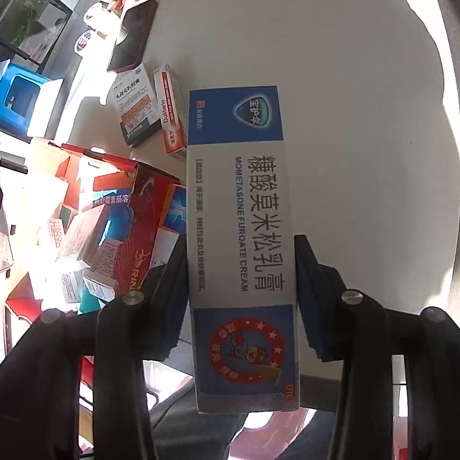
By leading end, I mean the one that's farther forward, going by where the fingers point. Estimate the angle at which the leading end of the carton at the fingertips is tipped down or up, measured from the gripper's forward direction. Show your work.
Ends: upper (x=235, y=87); lower (x=249, y=413)
Axis, lower to upper (right, down, forward): x=-0.03, y=-0.99, z=0.16
Fingers: x=0.04, y=-0.46, z=0.89
Result: 54° up.
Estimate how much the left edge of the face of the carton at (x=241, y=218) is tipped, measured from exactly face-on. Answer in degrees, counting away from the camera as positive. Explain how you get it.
Normal (right, down, forward): x=-0.08, y=-0.13, z=-0.99
Result: 2
